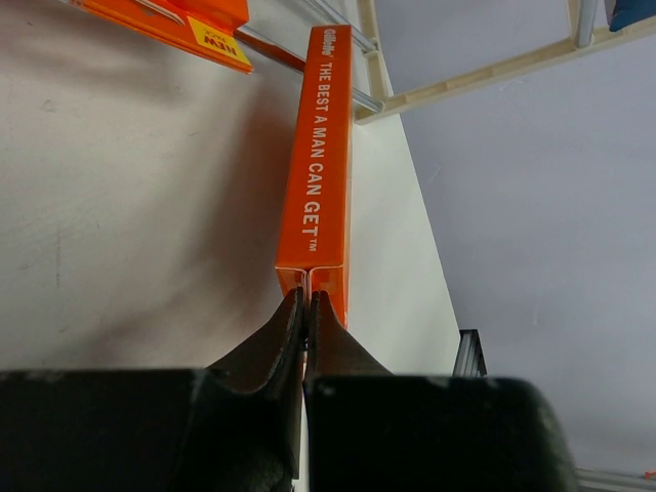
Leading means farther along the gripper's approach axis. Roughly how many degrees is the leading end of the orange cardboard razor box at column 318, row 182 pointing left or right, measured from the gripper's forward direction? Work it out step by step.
Ends: upper column 332, row 24; lower column 306, row 323
Axis, lower to upper (right, down, forward): (0.05, -0.82, 0.57)
Fingers: (0.01, -0.77, 0.64)
Result: Right by 2 deg

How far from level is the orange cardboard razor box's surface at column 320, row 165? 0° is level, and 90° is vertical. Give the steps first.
Normal (right, down, forward): (0.04, -0.59, -0.81)
Up: (0.85, -0.13, -0.51)
Result: 58 deg

